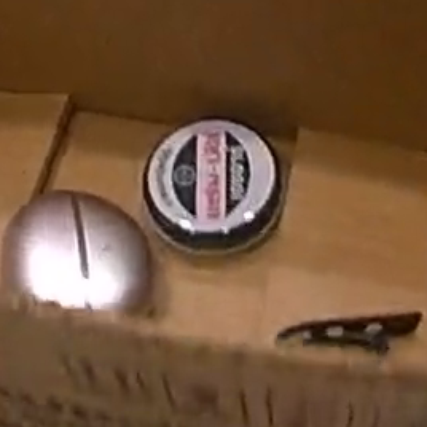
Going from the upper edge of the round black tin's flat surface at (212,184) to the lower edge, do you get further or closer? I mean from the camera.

Closer.

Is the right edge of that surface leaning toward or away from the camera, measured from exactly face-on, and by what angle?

Toward the camera by 5°.

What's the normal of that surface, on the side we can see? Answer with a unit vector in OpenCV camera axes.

[-0.08, -0.46, -0.89]

